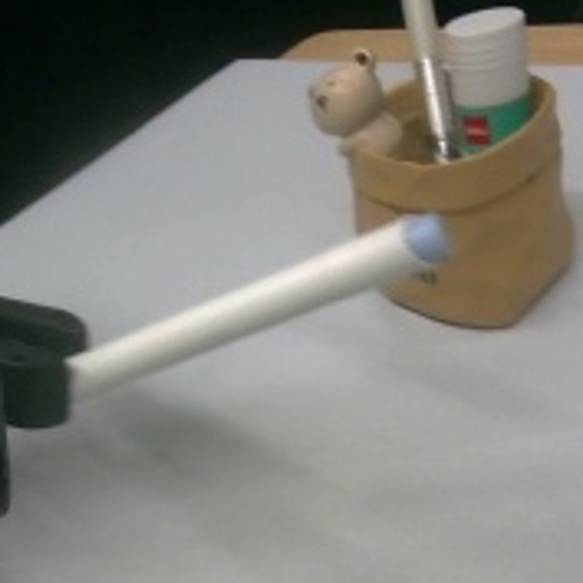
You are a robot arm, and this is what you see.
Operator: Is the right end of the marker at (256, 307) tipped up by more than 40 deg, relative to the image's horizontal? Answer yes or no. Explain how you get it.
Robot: Ends: right (445, 232); left (66, 382)
Result: no
